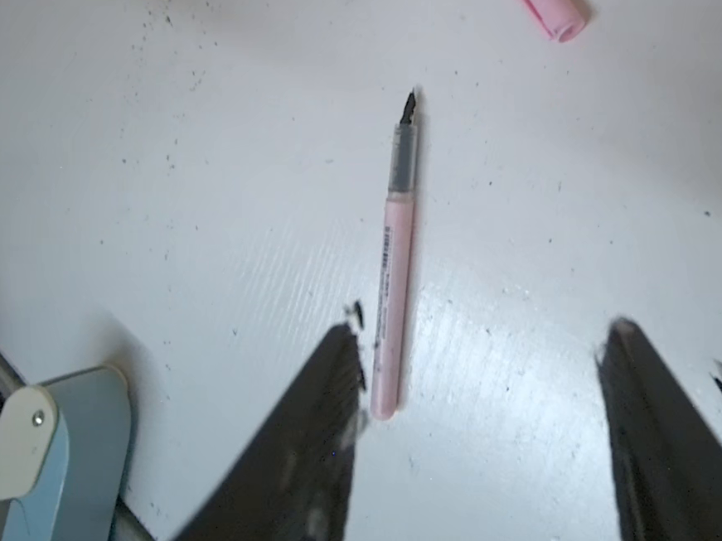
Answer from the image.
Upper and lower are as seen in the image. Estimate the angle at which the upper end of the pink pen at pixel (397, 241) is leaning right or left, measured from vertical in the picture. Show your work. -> Ends: upper (409, 91); lower (383, 419)
Result: 5 degrees right
